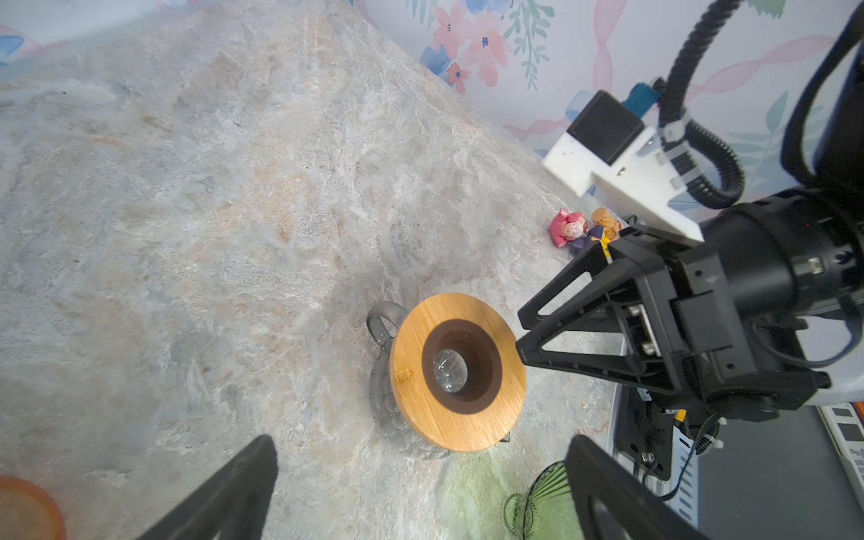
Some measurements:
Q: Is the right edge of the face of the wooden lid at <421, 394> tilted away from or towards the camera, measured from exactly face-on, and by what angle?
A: 17° away from the camera.
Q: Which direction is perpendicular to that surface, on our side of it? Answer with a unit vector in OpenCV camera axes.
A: x=0.32, y=-0.42, z=-0.85
